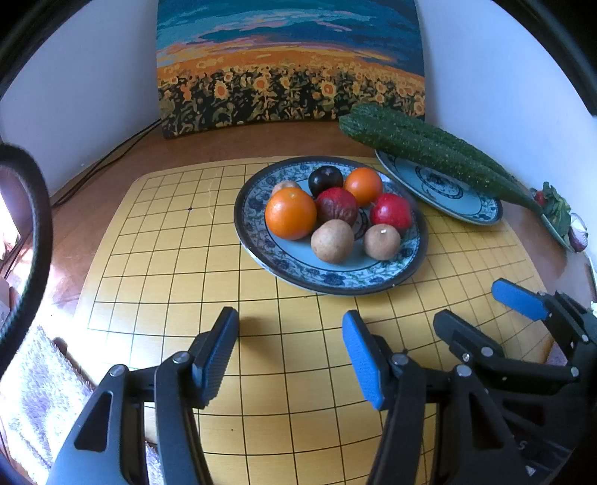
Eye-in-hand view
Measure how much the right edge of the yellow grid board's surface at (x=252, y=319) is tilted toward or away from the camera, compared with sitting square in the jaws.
0°.
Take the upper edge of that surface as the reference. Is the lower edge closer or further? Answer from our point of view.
Closer.
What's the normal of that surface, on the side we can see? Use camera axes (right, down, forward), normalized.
[0.05, -0.65, -0.76]
